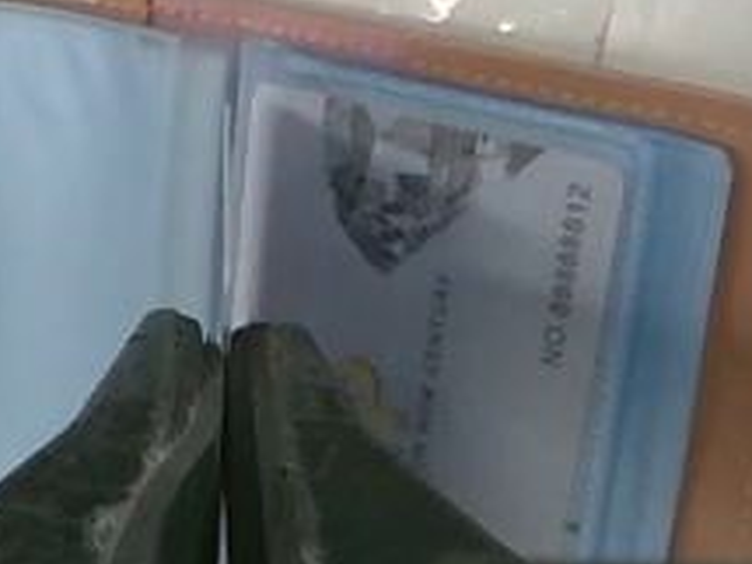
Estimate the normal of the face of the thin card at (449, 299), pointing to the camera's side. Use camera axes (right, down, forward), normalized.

(-0.41, 0.24, -0.88)

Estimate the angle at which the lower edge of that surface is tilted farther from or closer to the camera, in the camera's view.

farther from the camera by 16 degrees

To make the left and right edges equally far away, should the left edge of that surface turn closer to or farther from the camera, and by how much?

turn it closer to the camera by 22 degrees

